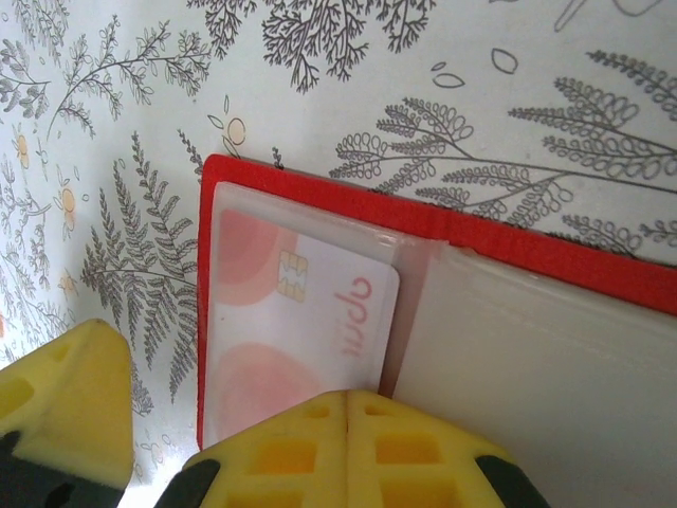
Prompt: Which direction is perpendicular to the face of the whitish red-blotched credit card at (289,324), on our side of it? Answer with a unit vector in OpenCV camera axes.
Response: [-0.60, 0.17, -0.78]

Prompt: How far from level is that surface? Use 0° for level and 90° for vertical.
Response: 1°

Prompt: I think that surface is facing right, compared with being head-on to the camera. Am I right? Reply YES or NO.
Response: NO

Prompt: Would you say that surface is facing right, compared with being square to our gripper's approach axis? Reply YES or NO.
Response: NO

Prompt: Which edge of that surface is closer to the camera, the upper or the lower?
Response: Upper

